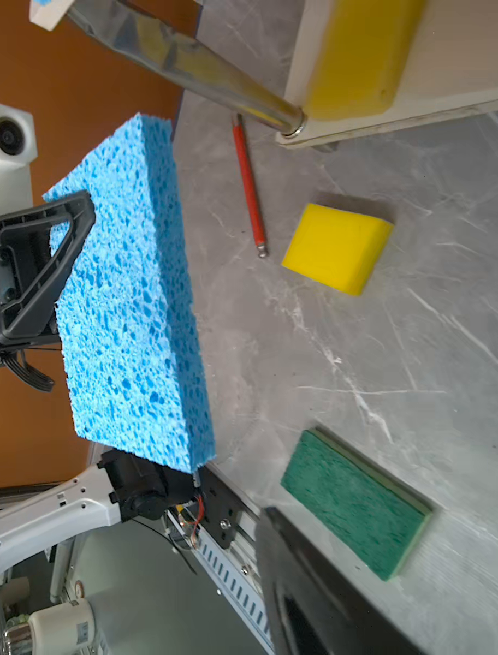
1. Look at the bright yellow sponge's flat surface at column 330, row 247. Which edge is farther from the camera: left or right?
left
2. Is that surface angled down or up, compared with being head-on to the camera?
up
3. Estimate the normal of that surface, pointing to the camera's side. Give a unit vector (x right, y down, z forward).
x=-0.64, y=-0.10, z=-0.77
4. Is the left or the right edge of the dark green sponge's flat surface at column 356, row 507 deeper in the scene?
left
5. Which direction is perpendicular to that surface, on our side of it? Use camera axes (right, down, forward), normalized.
x=-0.63, y=-0.08, z=-0.77
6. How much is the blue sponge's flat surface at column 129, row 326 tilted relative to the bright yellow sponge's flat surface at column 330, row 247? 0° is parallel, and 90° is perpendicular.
17 degrees
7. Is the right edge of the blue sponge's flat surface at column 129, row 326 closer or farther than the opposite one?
closer
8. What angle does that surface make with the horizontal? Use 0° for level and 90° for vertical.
16 degrees
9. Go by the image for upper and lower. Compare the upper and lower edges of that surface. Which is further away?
lower
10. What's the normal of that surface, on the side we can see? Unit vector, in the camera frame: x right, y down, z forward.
x=-0.51, y=0.16, z=-0.84
